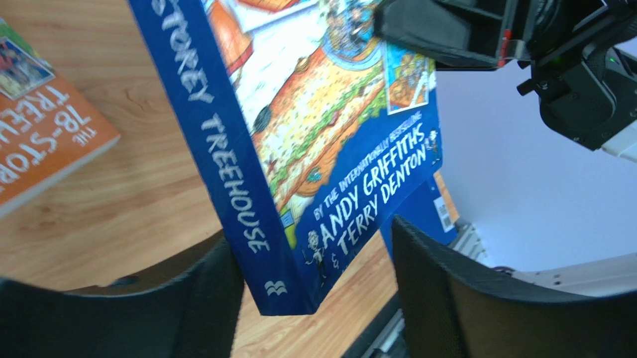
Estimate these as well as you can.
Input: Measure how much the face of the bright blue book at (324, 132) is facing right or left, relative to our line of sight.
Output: Right by 48 degrees.
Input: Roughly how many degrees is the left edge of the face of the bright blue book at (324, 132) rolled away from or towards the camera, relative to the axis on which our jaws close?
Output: Towards the camera by 47 degrees.
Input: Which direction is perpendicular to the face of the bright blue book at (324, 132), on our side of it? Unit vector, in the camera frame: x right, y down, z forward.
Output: (0.72, -0.02, -0.69)
